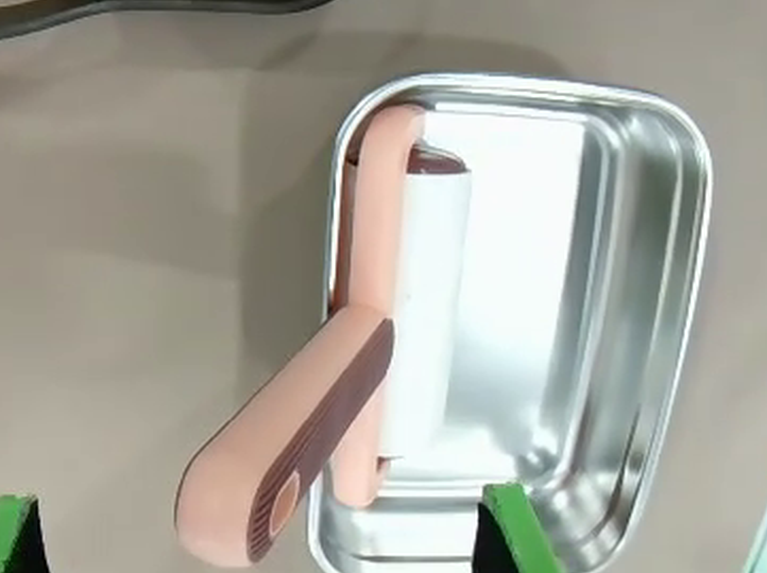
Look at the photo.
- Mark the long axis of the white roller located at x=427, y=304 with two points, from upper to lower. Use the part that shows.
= x=440, y=148 and x=409, y=460
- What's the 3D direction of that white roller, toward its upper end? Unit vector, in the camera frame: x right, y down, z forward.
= (0.08, -0.95, -0.31)
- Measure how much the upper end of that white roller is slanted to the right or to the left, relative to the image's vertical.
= 6° to the right
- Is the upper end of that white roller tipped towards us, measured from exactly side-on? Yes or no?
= yes
